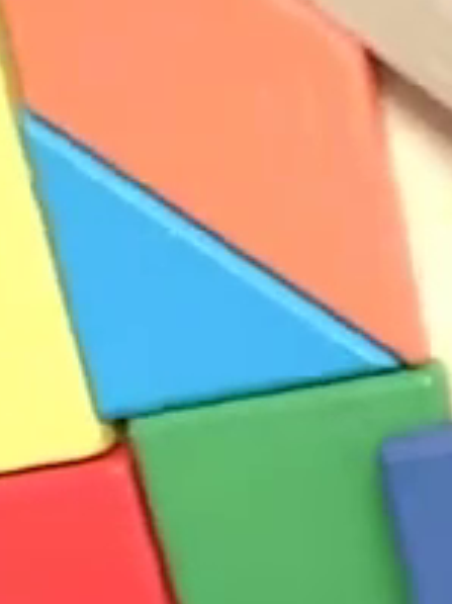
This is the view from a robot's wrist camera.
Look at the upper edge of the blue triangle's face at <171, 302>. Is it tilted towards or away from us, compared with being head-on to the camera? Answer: towards
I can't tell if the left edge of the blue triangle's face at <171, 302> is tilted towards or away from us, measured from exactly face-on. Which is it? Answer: away
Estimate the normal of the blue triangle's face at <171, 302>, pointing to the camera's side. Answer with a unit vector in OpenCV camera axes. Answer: (-0.25, 0.18, -0.95)
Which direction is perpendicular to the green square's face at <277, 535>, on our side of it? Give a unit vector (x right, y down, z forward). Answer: (-0.25, 0.19, -0.95)
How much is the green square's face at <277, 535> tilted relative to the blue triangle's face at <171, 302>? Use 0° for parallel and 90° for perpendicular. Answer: 1°
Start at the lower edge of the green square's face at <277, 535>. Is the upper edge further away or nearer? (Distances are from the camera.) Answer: nearer
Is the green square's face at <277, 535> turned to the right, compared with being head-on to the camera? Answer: no
